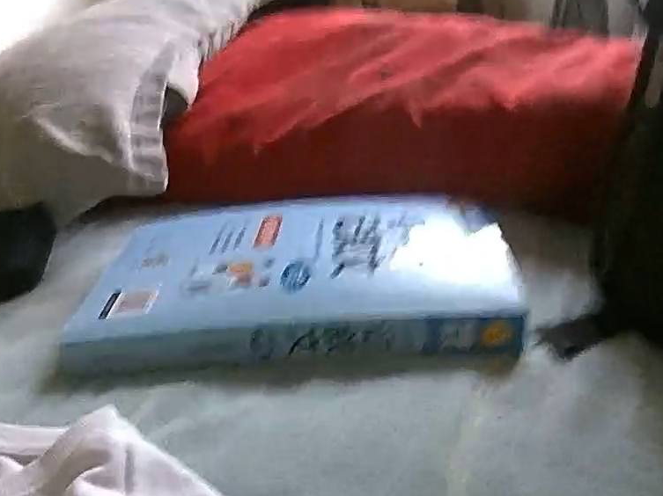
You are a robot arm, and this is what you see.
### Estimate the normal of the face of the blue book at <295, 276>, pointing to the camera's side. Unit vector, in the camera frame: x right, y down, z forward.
(-0.10, -0.91, -0.41)

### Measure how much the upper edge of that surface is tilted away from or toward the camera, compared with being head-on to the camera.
away by 63°

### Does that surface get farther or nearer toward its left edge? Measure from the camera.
farther

